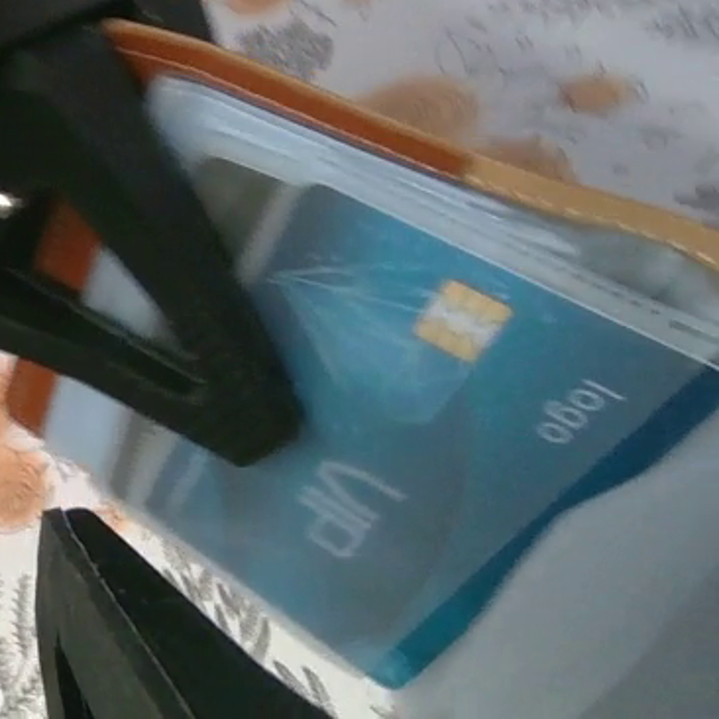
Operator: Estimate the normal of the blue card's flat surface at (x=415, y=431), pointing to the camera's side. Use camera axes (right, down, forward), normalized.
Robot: x=-0.30, y=0.46, z=-0.83
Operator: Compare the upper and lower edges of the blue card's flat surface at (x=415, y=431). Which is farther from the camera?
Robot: lower
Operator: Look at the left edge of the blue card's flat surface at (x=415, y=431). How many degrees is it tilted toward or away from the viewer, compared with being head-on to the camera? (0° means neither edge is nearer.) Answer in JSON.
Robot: {"direction": "away", "degrees": 19}
